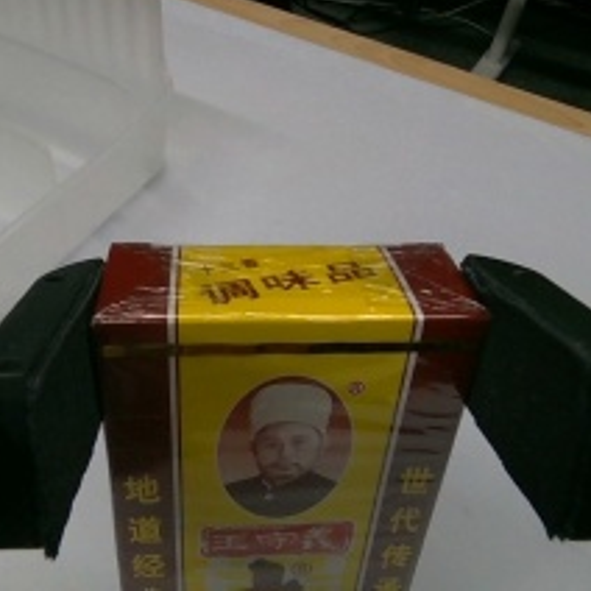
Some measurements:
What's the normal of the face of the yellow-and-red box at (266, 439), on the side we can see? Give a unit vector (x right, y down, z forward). [0.14, 0.51, -0.85]
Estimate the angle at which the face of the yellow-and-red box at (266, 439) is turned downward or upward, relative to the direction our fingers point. 9° downward
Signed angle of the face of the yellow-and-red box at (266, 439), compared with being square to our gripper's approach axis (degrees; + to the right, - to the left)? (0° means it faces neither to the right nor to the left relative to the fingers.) 3
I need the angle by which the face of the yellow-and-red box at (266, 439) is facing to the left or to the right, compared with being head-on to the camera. 7° to the right
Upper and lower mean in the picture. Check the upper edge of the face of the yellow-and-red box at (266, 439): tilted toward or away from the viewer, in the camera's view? toward the viewer
